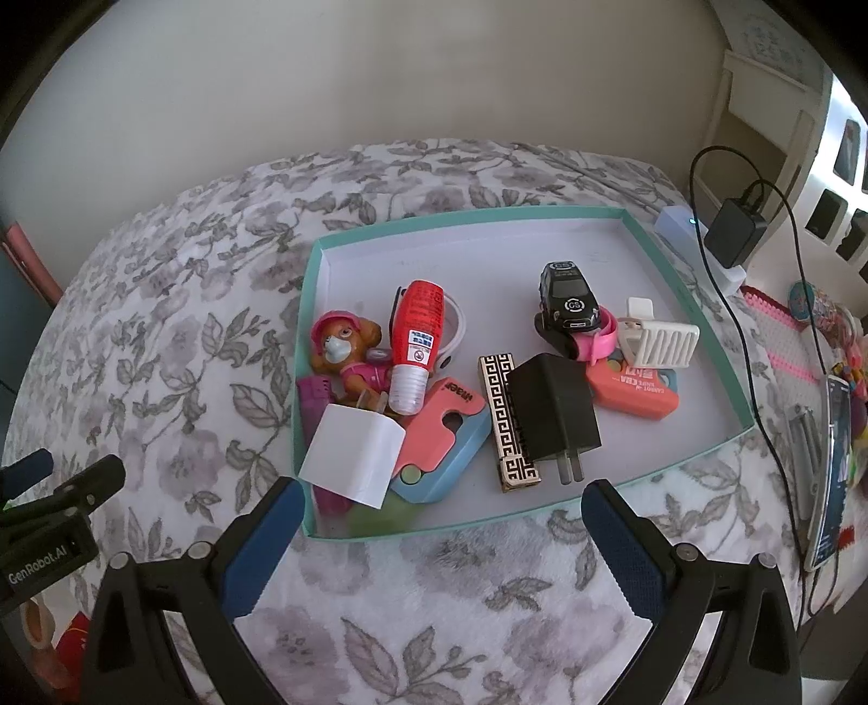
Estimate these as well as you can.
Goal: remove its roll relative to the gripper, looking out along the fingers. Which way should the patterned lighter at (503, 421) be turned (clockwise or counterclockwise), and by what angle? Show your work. Ends: upper (487, 354); lower (518, 488)
Axis, lower to upper (right, down, forward): (-0.14, -0.84, 0.52)
Fingers: (0.02, -0.17, 0.99)
Result: turn it clockwise by 11 degrees
